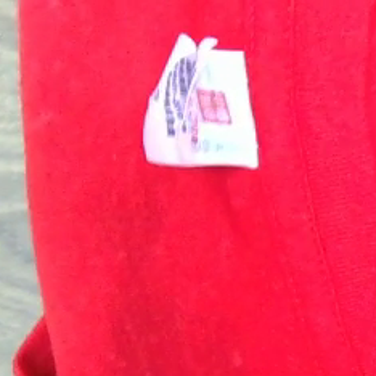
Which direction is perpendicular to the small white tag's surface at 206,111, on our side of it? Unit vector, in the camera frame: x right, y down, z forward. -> x=-0.31, y=-0.09, z=-0.95
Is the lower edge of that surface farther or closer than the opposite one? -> Closer
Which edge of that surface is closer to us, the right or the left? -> Right
